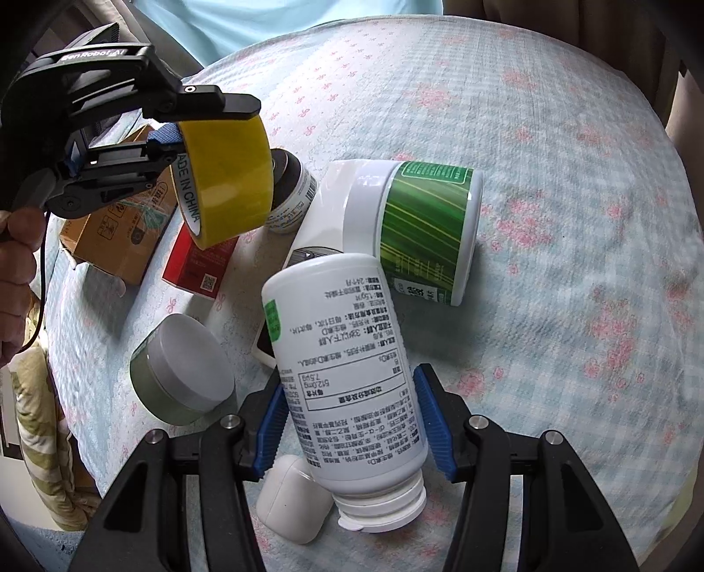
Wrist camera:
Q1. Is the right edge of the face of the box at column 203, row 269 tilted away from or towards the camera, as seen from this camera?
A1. away

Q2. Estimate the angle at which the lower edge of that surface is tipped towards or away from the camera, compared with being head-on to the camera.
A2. away by 7 degrees

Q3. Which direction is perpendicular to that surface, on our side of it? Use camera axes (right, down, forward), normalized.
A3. (0.81, 0.16, -0.57)

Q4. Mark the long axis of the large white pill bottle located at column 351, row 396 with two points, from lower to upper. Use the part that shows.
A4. column 389, row 530 and column 316, row 258

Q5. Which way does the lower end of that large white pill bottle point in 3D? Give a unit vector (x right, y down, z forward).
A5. (0.25, 0.95, -0.19)

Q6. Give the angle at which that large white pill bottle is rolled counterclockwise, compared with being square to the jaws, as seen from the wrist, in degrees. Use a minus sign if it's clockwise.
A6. 16

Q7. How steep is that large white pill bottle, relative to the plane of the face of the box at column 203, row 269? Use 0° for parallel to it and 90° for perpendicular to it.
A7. 27 degrees

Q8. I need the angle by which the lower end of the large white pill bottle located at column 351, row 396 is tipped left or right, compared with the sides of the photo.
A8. right by 15 degrees

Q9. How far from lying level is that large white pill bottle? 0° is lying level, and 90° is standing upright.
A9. 13 degrees

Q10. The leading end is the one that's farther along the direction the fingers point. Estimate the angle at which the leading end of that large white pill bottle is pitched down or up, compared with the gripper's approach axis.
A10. up by 67 degrees

